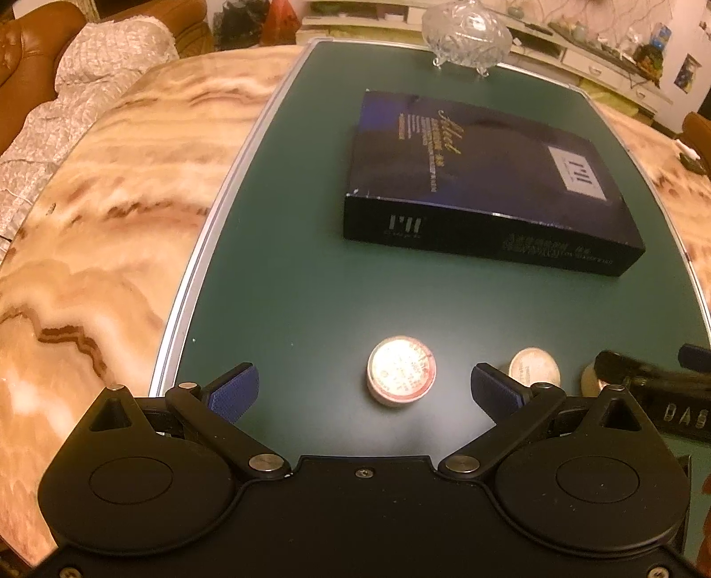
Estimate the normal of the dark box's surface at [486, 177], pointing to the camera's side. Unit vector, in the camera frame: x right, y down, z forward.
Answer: [0.04, -0.48, -0.88]
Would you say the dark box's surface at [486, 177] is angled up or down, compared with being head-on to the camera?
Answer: up
